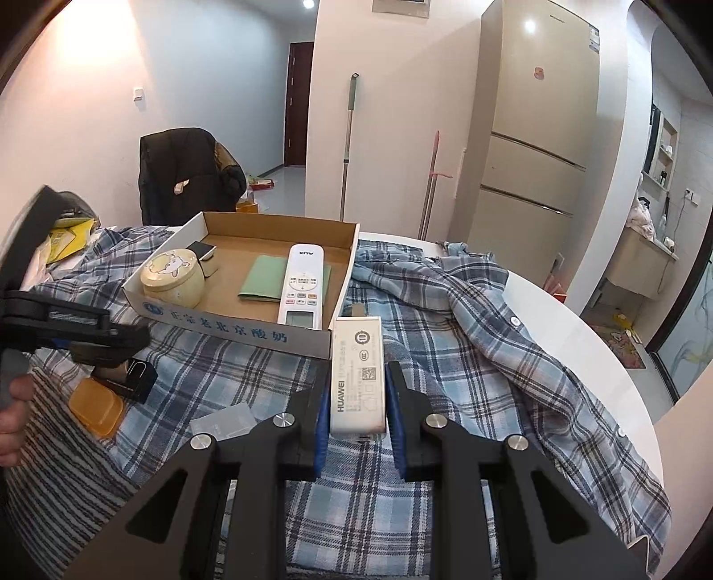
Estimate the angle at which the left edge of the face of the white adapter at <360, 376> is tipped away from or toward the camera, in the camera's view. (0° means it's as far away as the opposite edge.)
away from the camera by 1°
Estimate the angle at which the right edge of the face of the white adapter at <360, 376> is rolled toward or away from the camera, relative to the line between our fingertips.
toward the camera by 2°
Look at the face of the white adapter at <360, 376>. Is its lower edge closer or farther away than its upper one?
closer
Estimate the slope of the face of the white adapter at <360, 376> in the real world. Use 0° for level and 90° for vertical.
19°
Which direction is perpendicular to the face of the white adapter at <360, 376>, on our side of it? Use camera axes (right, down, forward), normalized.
x=-0.03, y=-0.60, z=-0.80
